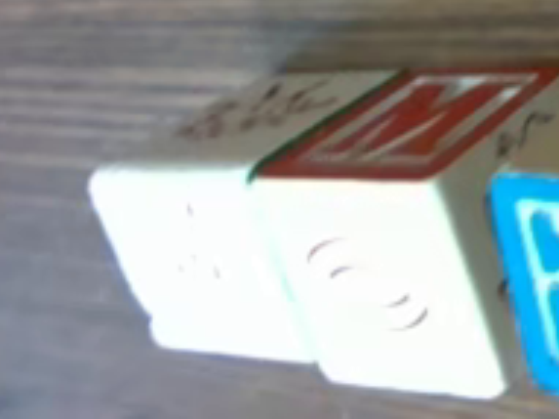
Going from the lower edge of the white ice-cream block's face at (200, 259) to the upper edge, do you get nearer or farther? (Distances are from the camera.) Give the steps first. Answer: Normal (right, down, forward): x=-0.69, y=0.50, z=-0.53
Result: Nearer.
